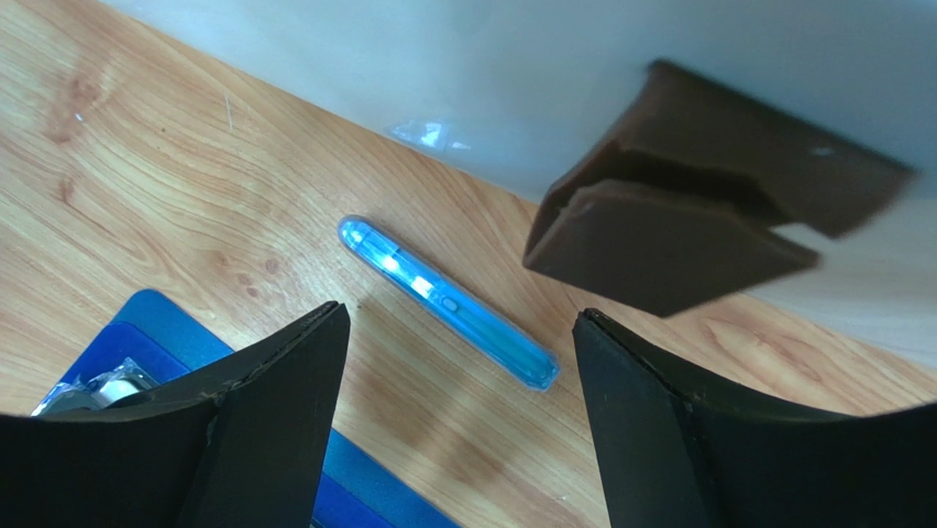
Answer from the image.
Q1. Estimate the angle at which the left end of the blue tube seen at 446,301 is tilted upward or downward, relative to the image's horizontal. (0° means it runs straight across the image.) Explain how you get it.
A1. Ends: left 340,222; right 553,381
Result: up by 37 degrees

